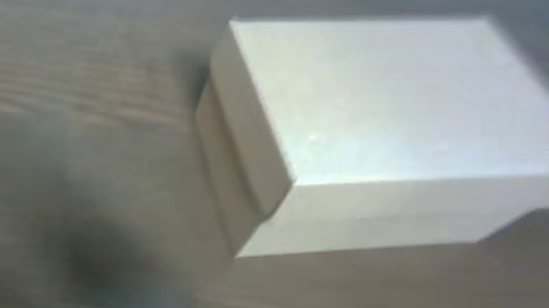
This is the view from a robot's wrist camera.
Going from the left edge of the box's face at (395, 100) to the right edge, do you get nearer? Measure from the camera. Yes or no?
No.
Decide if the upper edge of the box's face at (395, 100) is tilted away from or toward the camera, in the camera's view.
Away.
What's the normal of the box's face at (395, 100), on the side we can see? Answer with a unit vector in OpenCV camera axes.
[0.37, -0.58, -0.73]
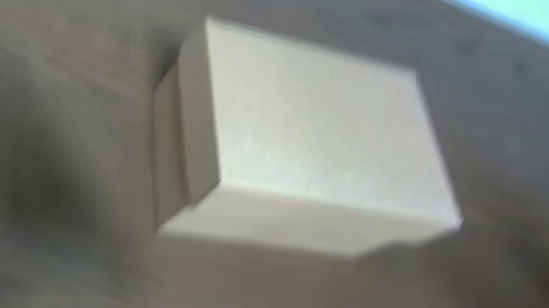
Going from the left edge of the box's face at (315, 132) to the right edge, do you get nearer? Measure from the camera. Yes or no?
No.
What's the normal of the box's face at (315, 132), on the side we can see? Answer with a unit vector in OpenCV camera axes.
[0.58, -0.43, -0.69]
